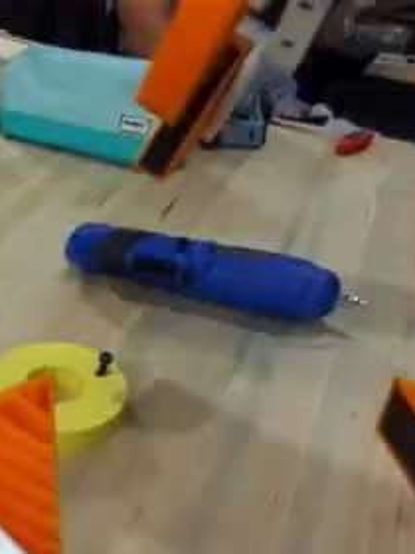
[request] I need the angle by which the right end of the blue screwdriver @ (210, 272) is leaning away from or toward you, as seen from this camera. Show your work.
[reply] Ends: right (363, 306); left (67, 240)
Axis, left to right (right, down, forward): [0.96, 0.23, -0.17]
Result: toward me by 10°
